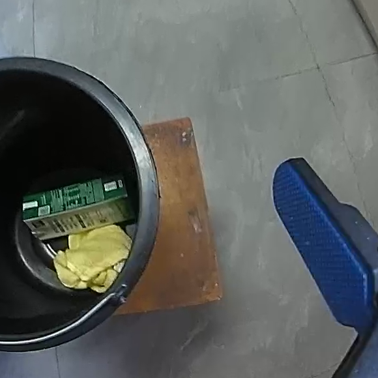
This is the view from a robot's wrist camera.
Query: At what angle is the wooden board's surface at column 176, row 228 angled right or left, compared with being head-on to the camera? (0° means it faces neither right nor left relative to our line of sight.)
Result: left by 2°
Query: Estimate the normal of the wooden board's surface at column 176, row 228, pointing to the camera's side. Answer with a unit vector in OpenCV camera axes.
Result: x=0.00, y=-0.18, z=-0.98
